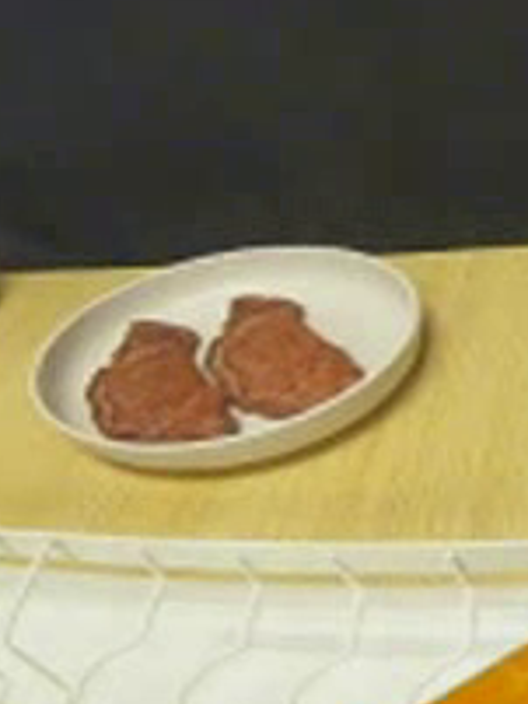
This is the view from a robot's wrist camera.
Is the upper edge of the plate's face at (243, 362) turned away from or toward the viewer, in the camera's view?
Away from the viewer
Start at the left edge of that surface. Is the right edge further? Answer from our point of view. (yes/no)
No
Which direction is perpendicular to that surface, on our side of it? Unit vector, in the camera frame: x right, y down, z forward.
(-0.27, -0.83, -0.49)
